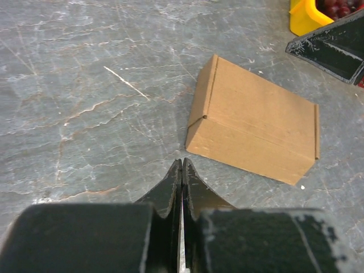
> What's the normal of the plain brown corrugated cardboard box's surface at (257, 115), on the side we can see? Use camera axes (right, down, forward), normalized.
(0.36, -0.27, -0.89)
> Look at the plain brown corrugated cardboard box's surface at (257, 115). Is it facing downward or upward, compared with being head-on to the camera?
up
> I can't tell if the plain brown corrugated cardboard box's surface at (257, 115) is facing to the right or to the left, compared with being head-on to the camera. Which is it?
right
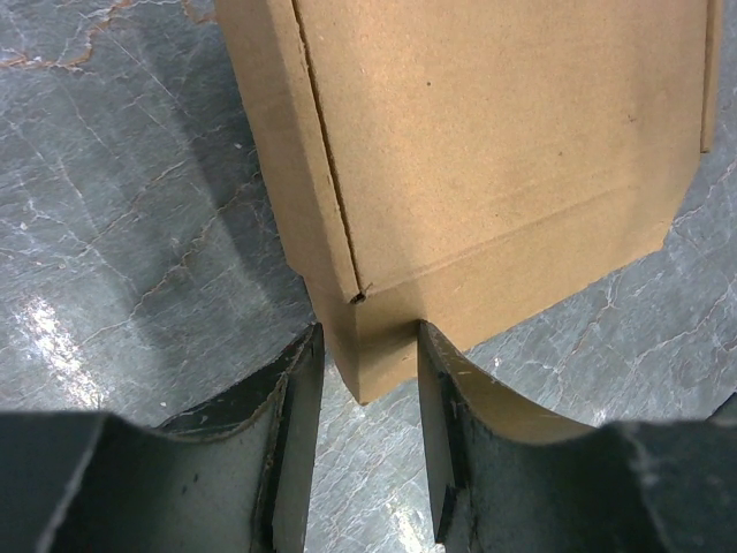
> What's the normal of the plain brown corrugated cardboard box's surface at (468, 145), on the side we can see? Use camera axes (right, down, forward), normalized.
(0.48, 0.24, -0.84)
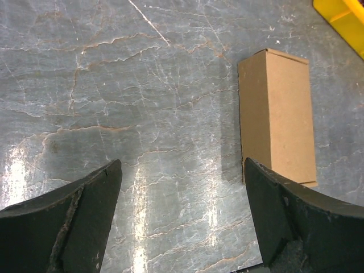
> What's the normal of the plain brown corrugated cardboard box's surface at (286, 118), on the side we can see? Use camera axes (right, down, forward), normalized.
(0.46, -0.07, -0.88)
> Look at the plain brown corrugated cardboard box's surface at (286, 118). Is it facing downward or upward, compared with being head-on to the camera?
up
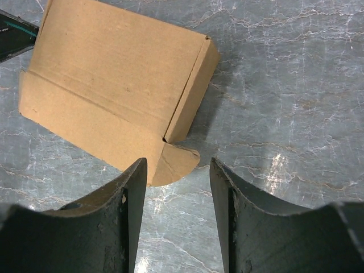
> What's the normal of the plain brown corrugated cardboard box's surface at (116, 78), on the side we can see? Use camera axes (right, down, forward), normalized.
(-0.30, 0.01, -0.95)
